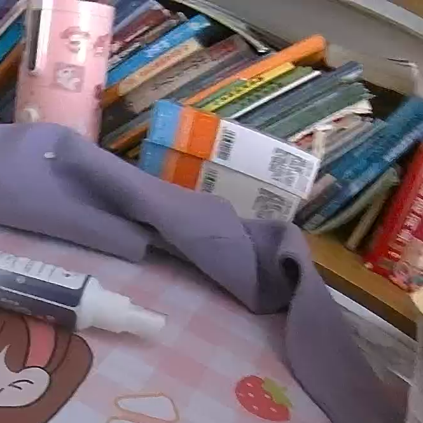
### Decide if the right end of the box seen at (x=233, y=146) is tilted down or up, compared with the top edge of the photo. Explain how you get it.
Ends: right (x=313, y=182); left (x=151, y=116)
Result: down

